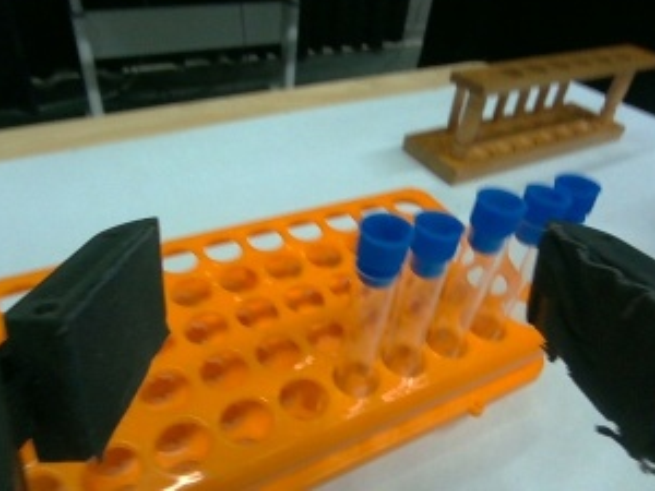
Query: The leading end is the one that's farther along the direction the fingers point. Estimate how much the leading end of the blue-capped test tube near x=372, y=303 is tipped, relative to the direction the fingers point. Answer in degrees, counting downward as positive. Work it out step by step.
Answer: Ends: lower x=349, y=395; upper x=394, y=215
Axis, upper to lower (right, down, forward): (-0.10, 0.72, 0.68)
Fingers: (-0.05, -0.33, 0.94)
Result: 66
